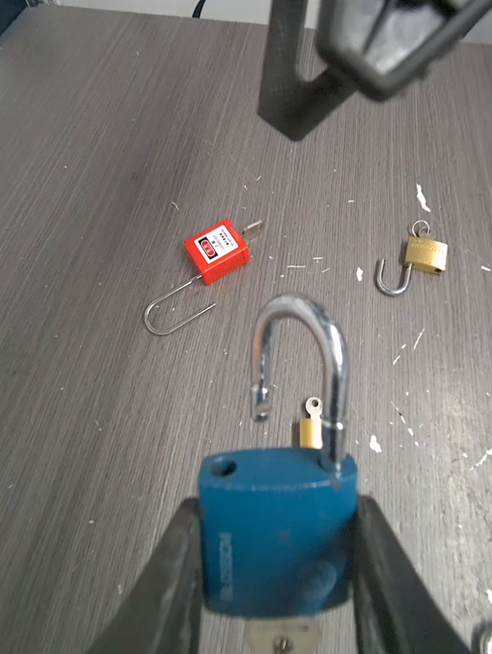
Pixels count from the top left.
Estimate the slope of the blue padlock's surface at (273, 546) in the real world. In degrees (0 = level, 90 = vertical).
37 deg.

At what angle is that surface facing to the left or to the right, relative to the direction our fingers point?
1 deg left.

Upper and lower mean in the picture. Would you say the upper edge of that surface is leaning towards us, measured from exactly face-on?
Yes.

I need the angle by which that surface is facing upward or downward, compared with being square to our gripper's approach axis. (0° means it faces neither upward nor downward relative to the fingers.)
18 deg up.

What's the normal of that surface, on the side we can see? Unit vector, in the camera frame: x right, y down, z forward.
x=-0.08, y=0.19, z=-0.98

